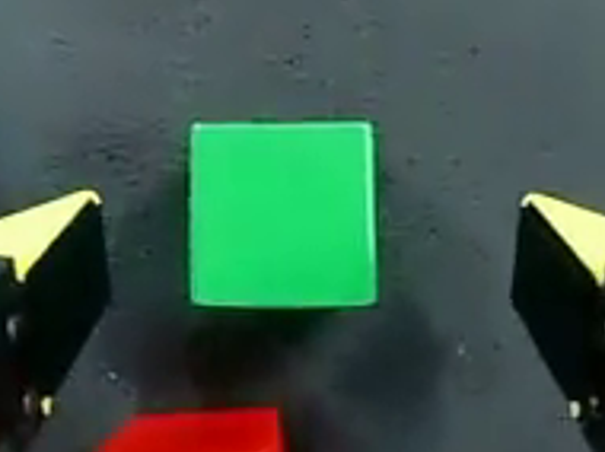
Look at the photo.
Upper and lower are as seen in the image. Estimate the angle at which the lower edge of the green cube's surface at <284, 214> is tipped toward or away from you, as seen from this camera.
1 deg away

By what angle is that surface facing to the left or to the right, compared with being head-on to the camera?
3 deg left

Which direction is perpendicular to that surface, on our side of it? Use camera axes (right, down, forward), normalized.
(-0.03, 0.03, -1.00)

